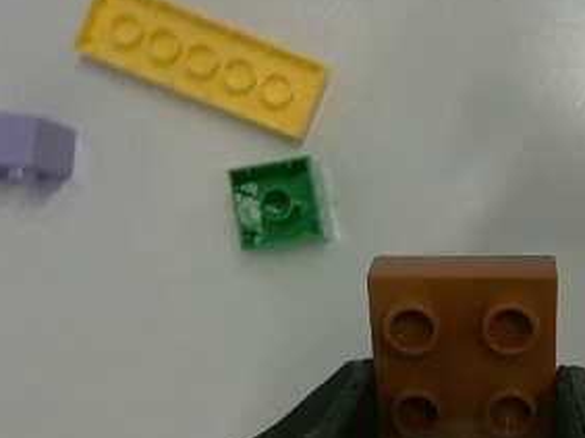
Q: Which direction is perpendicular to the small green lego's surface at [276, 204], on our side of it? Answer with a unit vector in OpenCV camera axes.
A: [-0.16, 0.06, -0.98]
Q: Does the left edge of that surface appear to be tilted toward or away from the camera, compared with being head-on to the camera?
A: away from the camera
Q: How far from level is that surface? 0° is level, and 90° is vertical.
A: 9 degrees
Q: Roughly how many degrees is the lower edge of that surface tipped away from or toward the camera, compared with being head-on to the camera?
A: away from the camera by 3 degrees
